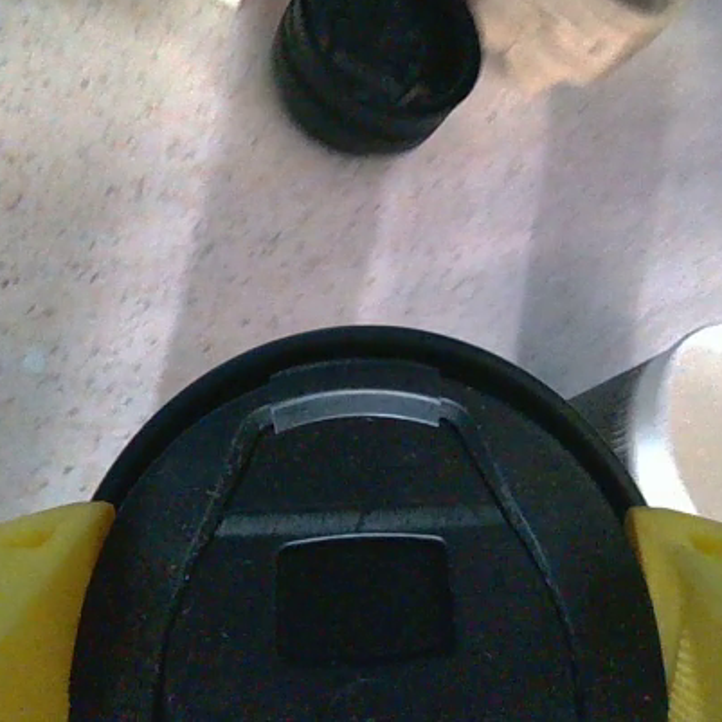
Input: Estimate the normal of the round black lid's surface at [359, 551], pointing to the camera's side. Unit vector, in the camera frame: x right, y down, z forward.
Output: (0.04, -0.38, -0.93)
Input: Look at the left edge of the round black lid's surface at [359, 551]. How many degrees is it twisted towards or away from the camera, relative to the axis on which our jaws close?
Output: 3 degrees towards
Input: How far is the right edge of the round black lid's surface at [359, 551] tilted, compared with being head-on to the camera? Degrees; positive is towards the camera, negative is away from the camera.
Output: -2
